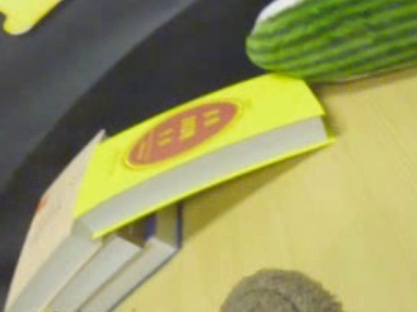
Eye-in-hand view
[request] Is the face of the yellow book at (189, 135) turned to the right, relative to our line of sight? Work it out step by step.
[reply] Normal (right, down, forward): (-0.44, -0.78, -0.45)
Result: no
